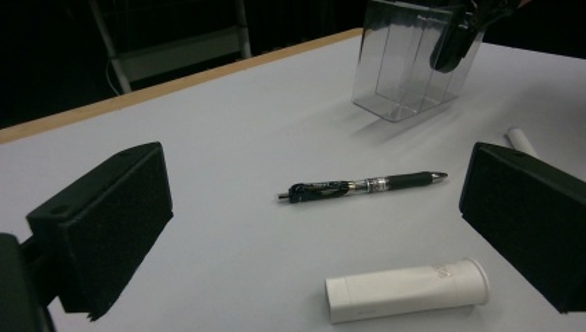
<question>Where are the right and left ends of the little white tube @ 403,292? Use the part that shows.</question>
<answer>487,279 and 328,303</answer>
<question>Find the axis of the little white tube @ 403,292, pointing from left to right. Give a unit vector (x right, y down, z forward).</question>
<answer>[0.99, -0.14, 0.00]</answer>
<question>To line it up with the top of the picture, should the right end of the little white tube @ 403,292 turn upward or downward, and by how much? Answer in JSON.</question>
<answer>{"turn": "down", "degrees": 8}</answer>
